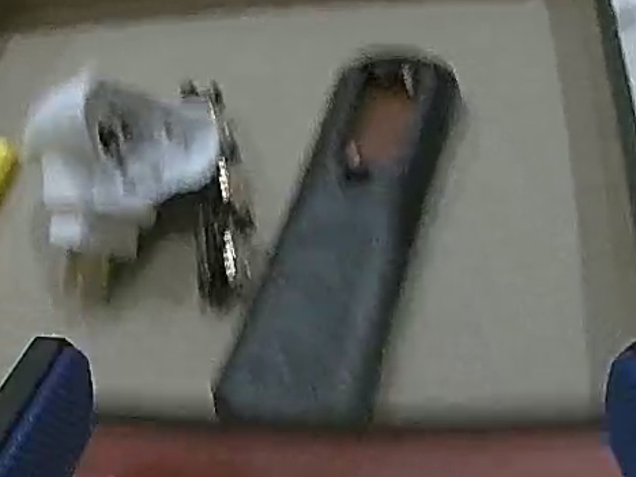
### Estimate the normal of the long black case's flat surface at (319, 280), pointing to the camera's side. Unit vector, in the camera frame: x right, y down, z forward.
x=-0.22, y=-0.57, z=-0.80

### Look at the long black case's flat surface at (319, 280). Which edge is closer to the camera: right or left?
right

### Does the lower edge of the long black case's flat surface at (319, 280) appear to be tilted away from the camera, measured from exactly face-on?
no

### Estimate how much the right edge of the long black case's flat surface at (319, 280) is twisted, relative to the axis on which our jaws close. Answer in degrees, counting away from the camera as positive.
-11

